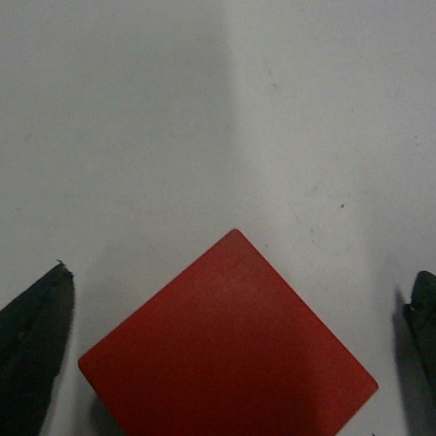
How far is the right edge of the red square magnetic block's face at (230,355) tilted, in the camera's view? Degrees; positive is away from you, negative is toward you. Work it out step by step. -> Normal (right, down, forward): (0.05, -0.29, -0.96)
Result: 5
